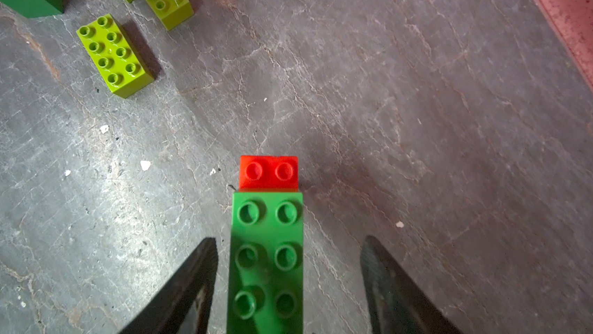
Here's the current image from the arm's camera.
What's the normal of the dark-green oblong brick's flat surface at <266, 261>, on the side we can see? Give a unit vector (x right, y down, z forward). [0.10, -0.09, -0.99]
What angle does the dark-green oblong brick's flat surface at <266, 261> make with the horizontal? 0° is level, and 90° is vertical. 5°
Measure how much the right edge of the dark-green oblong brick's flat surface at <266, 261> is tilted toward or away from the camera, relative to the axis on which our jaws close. 4° away
